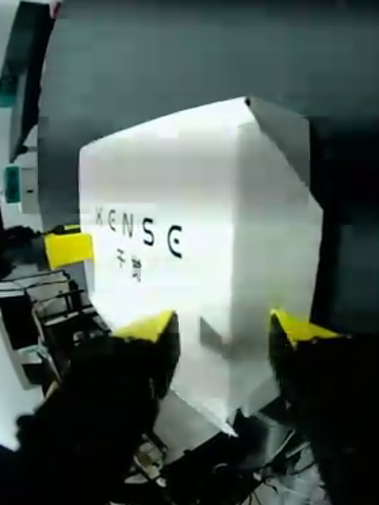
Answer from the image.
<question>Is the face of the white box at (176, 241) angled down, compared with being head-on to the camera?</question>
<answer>yes</answer>
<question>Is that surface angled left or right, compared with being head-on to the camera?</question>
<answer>left</answer>
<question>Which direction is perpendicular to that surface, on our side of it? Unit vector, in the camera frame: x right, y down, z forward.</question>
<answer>[-0.79, 0.16, -0.59]</answer>
